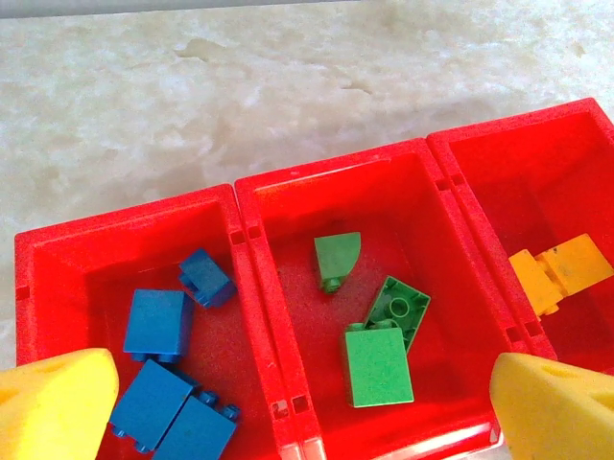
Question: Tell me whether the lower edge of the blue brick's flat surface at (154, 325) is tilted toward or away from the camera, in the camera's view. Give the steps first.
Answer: Normal (right, down, forward): x=0.05, y=-0.37, z=-0.93
Result: Toward the camera.

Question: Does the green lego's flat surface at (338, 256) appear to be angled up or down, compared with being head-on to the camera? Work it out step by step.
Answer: Normal (right, down, forward): x=0.03, y=-0.36, z=-0.93
Result: Up.

